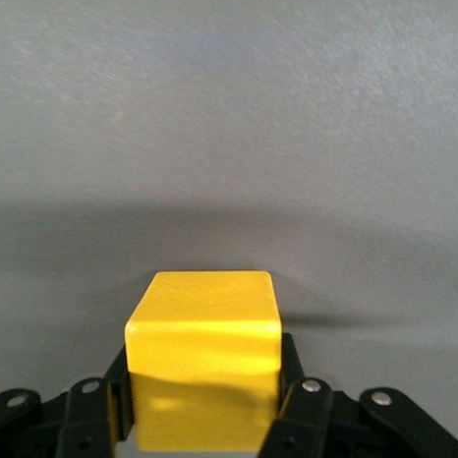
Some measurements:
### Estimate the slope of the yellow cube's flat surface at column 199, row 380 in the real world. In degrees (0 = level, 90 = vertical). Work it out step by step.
Normal (right, down, forward): (0.00, 0.19, -0.98)
Up: (-0.03, 0.20, -0.98)
Result: 2°

